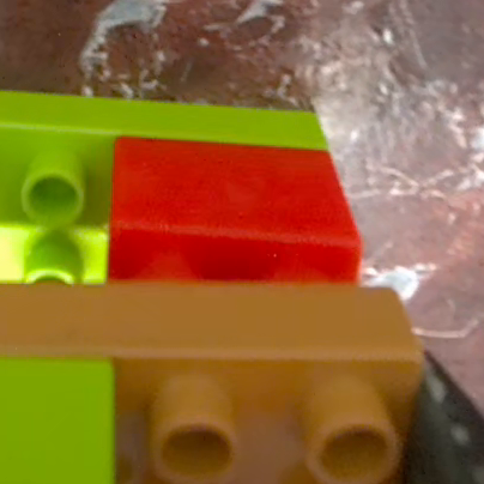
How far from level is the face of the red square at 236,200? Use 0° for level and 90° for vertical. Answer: 83°
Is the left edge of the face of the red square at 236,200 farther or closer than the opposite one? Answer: Closer
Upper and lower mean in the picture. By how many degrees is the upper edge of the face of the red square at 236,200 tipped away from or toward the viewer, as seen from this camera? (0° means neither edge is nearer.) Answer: Away by 47°
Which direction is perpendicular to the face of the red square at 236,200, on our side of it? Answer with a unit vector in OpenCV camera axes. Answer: x=0.16, y=-0.69, z=-0.71
